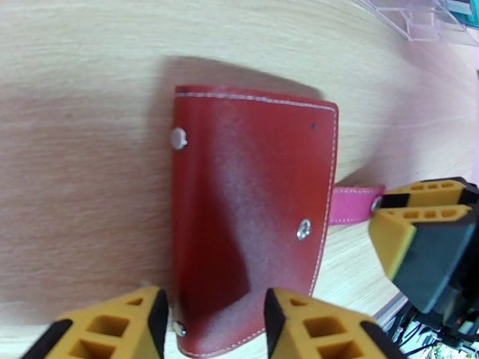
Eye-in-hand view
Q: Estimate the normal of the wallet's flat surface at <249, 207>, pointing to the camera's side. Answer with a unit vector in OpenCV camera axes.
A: [0.58, 0.21, -0.79]
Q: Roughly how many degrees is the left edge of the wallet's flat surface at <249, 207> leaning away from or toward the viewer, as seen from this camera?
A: Toward by 39 degrees
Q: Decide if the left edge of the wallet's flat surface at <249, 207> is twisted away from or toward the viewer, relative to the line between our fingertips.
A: Toward
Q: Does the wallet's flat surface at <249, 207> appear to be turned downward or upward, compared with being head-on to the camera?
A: Down
